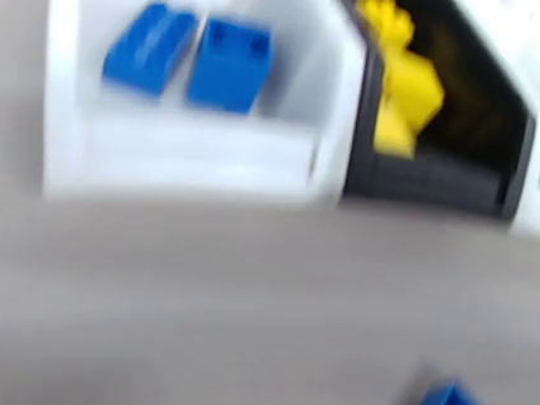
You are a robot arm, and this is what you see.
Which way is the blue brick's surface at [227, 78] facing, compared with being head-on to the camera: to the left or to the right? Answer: Left.
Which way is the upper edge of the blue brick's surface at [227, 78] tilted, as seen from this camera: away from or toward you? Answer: Toward.
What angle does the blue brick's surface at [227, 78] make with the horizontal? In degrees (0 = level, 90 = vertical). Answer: 89°.
